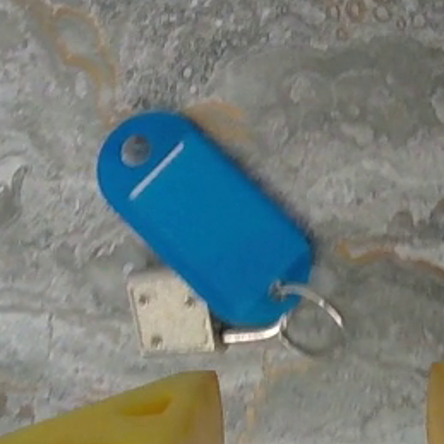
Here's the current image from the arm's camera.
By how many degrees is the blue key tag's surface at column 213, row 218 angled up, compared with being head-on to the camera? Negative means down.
2

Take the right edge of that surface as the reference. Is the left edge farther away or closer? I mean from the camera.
farther away

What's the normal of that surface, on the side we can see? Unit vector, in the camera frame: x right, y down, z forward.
(-0.22, -0.02, -0.98)

